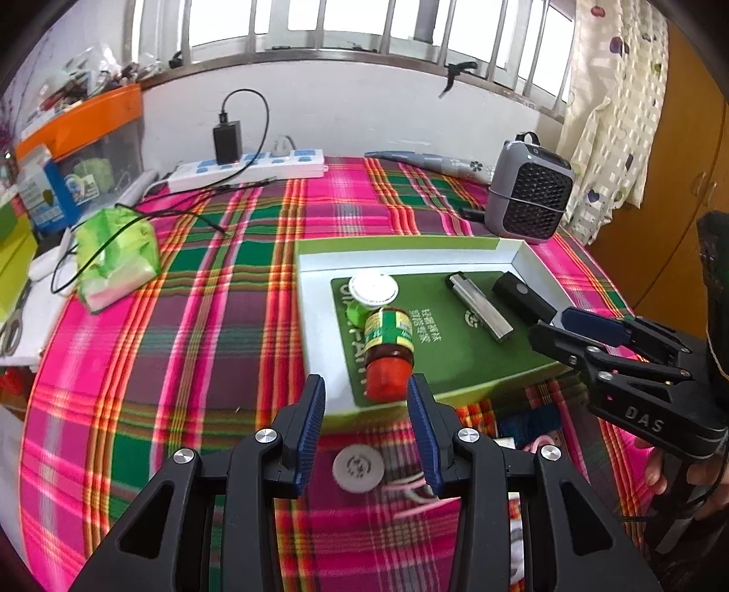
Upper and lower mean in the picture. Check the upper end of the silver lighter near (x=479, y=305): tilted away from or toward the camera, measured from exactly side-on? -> Away.
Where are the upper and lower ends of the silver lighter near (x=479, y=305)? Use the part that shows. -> (x=452, y=274) and (x=506, y=338)
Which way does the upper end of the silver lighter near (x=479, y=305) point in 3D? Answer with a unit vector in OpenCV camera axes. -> x=-0.46, y=-0.69, z=0.56
